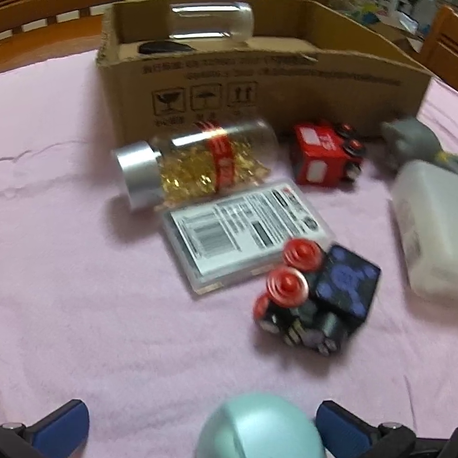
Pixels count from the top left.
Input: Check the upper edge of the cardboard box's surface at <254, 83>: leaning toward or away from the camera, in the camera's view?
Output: Toward.
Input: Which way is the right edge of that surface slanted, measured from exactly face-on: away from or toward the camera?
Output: Away.
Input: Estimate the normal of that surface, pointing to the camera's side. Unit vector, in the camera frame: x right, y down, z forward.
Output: (0.26, 0.73, -0.63)
